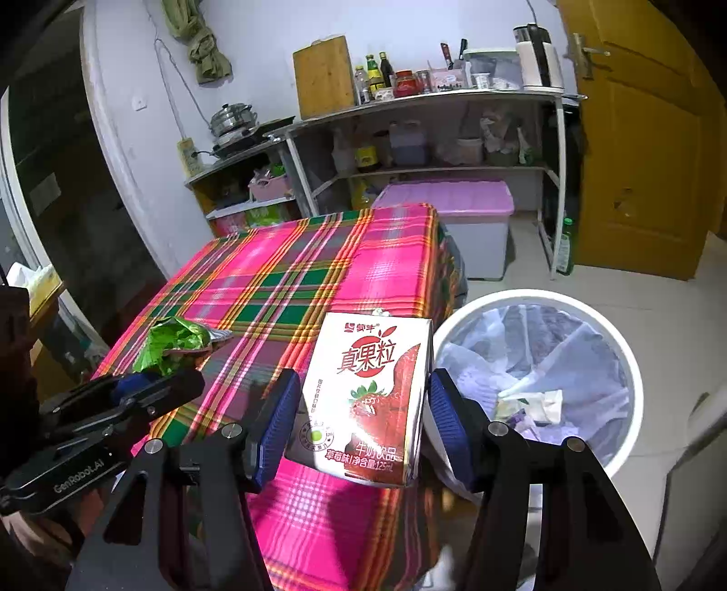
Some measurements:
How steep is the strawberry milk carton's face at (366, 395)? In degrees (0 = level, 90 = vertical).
17°
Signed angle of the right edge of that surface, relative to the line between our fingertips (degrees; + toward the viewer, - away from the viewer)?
15
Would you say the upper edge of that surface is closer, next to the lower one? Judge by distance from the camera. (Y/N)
N
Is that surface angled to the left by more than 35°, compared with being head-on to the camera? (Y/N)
N
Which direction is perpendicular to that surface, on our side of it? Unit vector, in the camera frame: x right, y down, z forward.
(-0.25, -0.55, -0.80)
